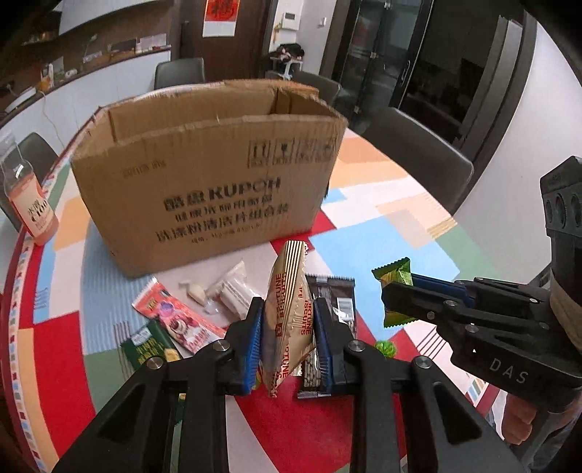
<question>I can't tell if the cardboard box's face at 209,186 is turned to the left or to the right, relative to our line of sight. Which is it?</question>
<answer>Right.</answer>
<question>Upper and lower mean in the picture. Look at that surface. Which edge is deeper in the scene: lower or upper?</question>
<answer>Lower.</answer>
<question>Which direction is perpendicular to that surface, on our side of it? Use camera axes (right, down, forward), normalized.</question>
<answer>[0.43, 0.73, -0.54]</answer>
